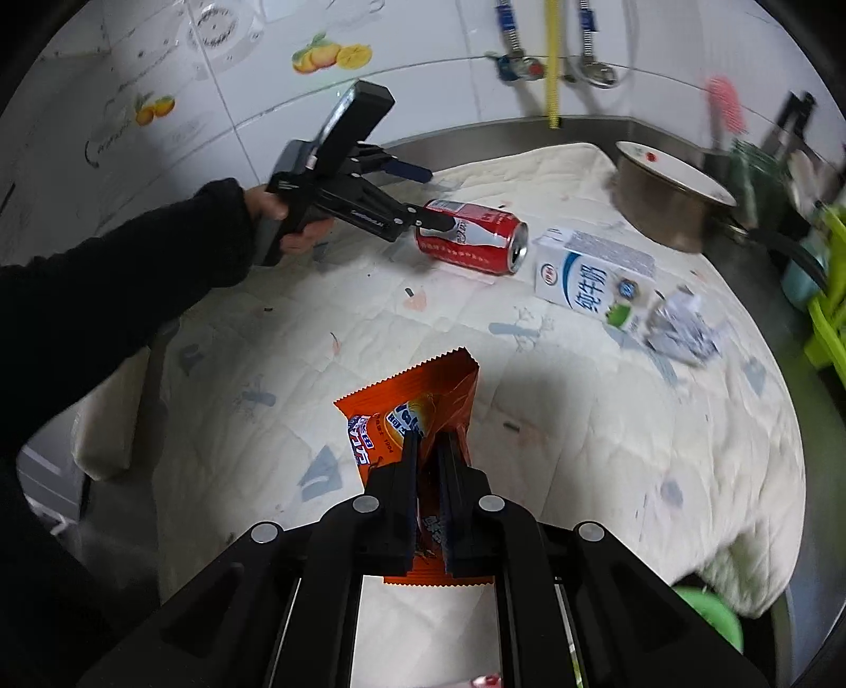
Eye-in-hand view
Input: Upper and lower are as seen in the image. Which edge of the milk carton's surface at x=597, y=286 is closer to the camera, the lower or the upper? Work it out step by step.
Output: Normal (right, down, forward): x=-0.60, y=0.66, z=-0.45
Result: The upper edge
